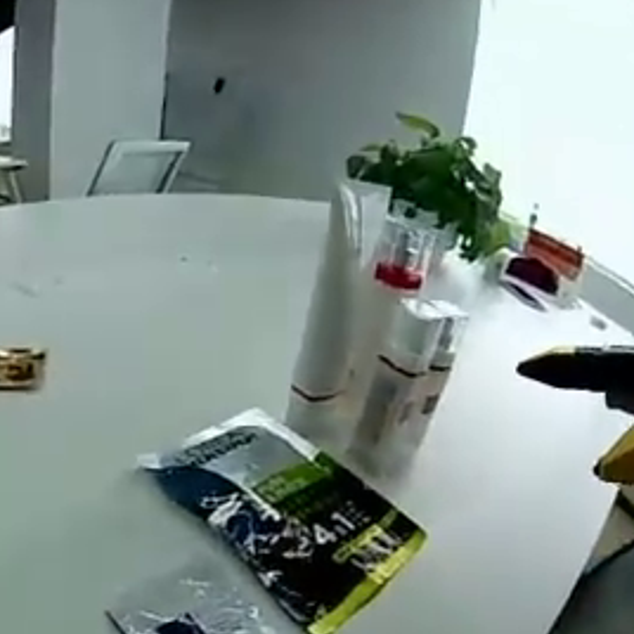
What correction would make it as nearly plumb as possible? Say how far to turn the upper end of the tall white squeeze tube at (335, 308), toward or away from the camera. 0°
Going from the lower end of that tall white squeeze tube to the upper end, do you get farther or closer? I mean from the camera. closer
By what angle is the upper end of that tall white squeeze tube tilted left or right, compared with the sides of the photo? right by 12°
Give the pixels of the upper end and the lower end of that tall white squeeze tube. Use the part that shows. (360, 181) and (304, 435)
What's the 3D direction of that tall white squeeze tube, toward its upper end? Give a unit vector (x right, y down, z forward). x=0.21, y=-0.92, z=-0.34
